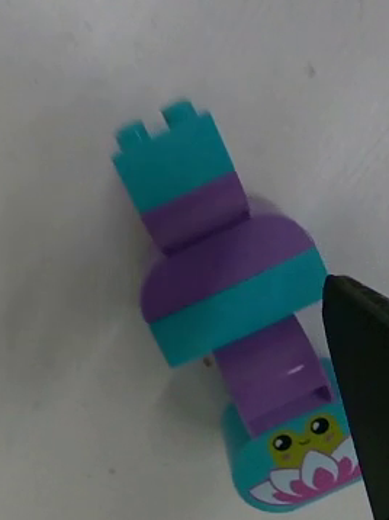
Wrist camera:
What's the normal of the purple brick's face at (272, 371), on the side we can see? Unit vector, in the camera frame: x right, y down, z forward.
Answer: [0.02, 0.28, -0.96]
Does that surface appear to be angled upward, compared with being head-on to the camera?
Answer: No.
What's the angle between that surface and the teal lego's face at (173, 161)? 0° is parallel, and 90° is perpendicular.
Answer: 4°.
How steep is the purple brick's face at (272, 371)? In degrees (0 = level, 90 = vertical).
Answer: 6°.
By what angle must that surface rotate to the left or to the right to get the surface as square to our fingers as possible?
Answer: Turn it right by 1°.
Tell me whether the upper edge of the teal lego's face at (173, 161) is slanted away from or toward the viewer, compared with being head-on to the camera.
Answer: Toward.
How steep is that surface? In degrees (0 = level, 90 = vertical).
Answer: 3°.
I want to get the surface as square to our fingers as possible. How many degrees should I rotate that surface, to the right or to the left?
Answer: Turn it left by 2°.
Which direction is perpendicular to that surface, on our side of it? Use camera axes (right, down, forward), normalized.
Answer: [0.06, 0.34, -0.94]
